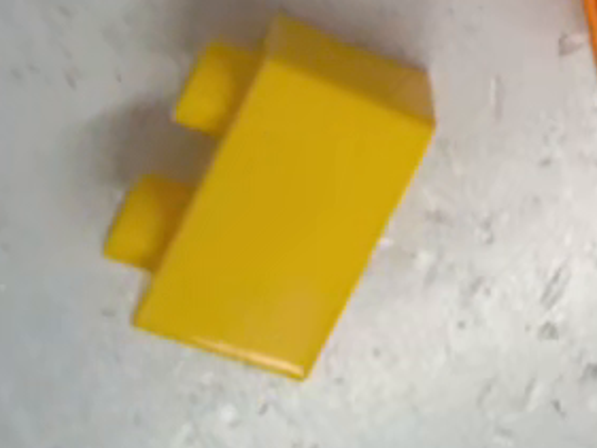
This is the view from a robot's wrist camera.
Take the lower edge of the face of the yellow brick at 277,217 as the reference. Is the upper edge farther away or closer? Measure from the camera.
Closer.
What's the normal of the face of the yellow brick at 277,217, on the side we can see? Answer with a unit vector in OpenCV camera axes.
x=0.03, y=0.40, z=-0.91
